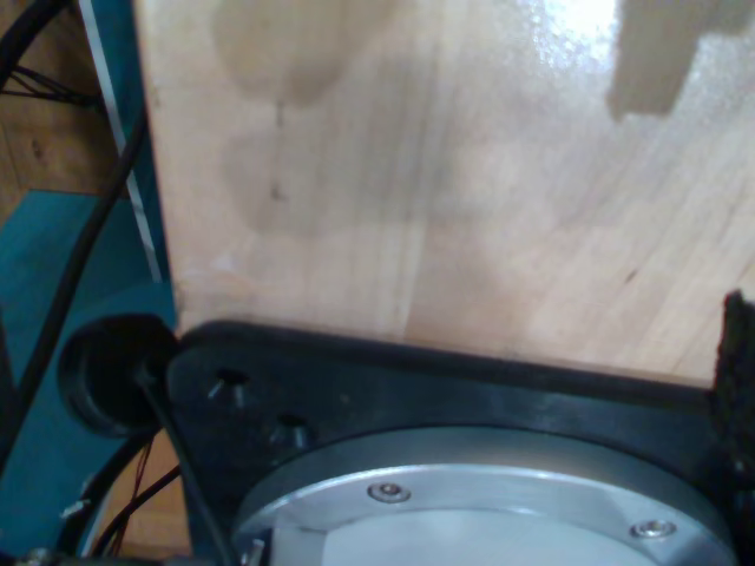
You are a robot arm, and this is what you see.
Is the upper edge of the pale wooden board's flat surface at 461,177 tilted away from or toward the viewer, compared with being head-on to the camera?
Toward.
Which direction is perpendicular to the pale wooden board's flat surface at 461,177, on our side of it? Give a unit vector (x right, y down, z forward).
(-0.09, 0.68, -0.73)
